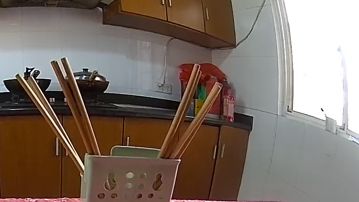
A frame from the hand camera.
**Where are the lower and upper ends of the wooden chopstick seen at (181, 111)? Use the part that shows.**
(161, 159) and (198, 64)

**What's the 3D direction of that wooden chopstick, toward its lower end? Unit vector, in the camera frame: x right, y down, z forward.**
x=-0.39, y=0.91, z=-0.10

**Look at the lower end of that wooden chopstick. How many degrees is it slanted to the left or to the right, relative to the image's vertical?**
left by 21 degrees

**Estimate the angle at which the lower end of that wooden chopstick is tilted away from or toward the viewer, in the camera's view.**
toward by 4 degrees

